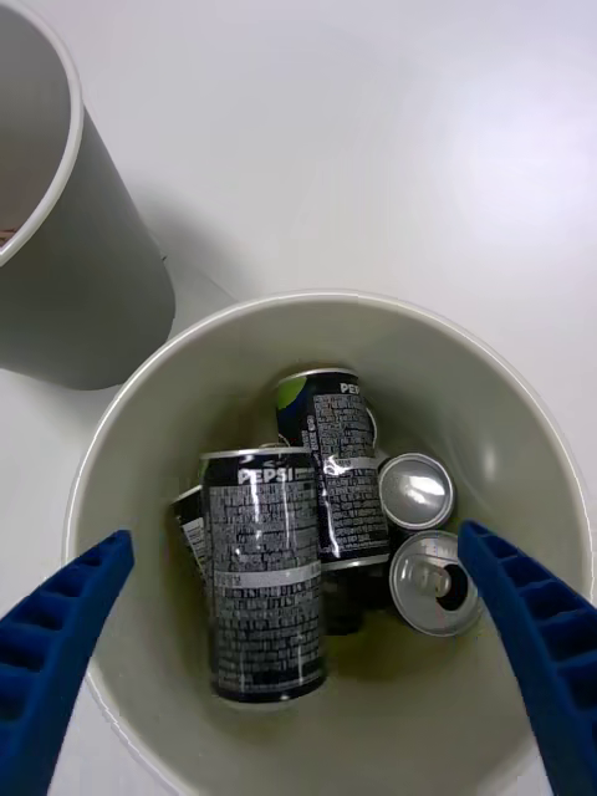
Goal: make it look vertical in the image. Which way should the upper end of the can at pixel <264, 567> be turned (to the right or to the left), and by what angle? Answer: 0 degrees.
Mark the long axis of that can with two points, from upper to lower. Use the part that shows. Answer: <263, 448> and <265, 704>
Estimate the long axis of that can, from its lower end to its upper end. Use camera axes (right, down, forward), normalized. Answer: (-0.02, -0.97, 0.26)
